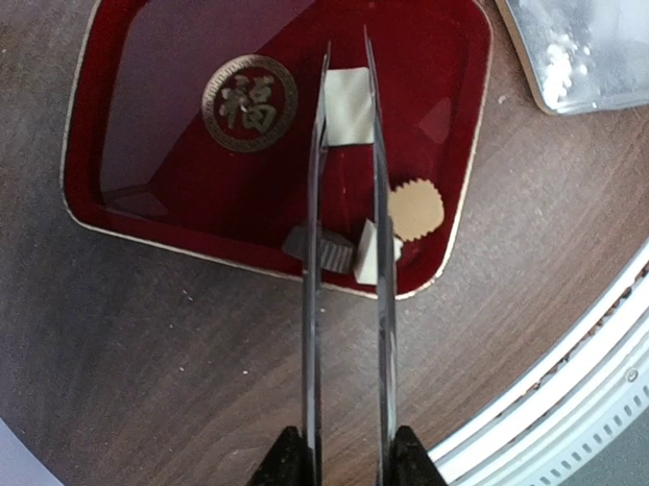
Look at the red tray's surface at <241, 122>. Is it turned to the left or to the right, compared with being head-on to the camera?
left
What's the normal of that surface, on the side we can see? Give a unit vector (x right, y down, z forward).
[-0.13, 0.18, -0.98]
